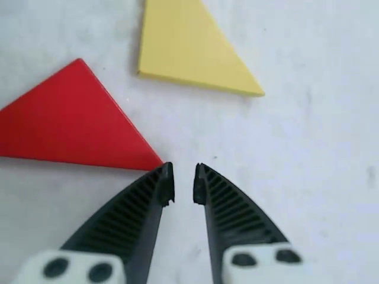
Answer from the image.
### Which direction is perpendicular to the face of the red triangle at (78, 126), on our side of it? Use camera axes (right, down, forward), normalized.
x=0.27, y=0.01, z=-0.96

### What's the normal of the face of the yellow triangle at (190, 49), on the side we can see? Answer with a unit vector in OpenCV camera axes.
x=0.24, y=-0.01, z=-0.97

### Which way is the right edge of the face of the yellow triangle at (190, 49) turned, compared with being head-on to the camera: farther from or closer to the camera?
Farther.

